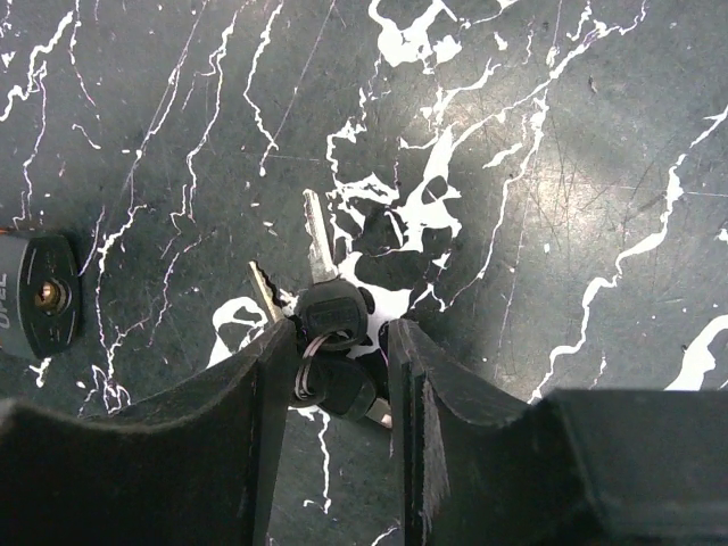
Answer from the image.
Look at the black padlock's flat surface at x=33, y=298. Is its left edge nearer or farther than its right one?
Nearer
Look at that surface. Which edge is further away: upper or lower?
Lower
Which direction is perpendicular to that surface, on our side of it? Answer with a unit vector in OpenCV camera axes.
(0.96, 0.16, -0.25)
